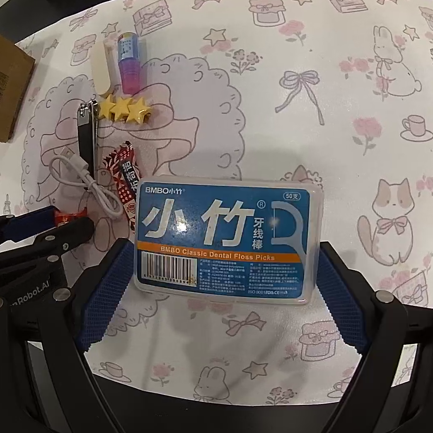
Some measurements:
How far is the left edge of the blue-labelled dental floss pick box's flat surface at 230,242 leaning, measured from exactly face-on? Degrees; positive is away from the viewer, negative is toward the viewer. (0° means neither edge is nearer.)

6

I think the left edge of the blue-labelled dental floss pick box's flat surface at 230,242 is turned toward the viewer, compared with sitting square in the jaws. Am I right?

no

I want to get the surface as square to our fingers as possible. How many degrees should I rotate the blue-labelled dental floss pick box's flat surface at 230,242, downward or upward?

turn it 22° downward

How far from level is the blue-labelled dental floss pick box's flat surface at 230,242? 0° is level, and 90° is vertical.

1°

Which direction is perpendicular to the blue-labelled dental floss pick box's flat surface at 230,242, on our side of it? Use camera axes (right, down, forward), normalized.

x=-0.16, y=0.03, z=-0.99

